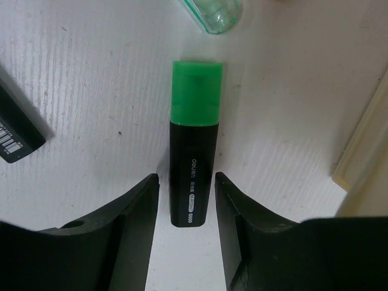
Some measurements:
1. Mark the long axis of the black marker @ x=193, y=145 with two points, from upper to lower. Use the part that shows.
x=199, y=61 and x=187, y=227
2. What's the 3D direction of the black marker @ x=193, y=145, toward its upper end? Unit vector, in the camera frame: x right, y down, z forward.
x=0.07, y=-0.92, z=-0.40
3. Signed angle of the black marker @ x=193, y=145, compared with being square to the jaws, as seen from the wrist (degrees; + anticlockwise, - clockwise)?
-5
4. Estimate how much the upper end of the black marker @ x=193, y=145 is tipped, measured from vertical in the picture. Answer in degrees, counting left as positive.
-4
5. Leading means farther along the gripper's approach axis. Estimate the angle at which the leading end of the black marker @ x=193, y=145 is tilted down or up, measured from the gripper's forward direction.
64° up.
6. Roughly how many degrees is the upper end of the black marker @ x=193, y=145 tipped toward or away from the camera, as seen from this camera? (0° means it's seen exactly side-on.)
26° toward.
